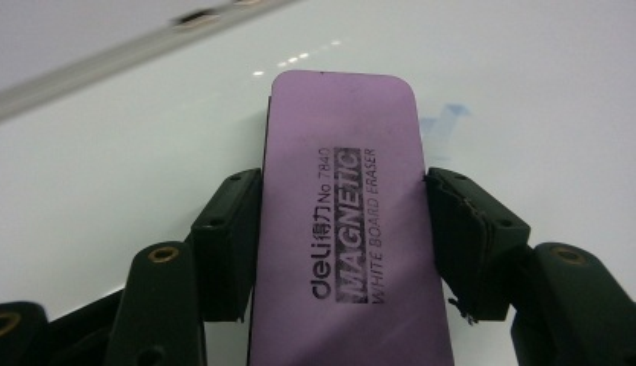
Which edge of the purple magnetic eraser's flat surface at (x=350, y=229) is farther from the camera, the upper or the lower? The upper edge.
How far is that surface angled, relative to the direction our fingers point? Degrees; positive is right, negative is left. 5
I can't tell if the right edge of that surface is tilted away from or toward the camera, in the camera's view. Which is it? Away.
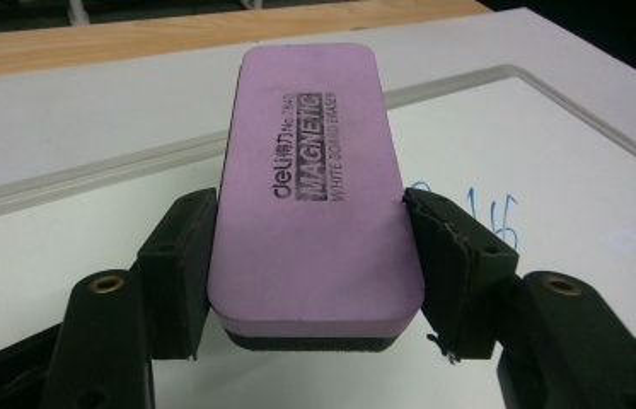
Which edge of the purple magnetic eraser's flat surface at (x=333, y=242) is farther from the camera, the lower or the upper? The upper edge.
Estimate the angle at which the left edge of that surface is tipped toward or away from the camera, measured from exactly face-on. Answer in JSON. {"direction": "toward", "degrees": 10}
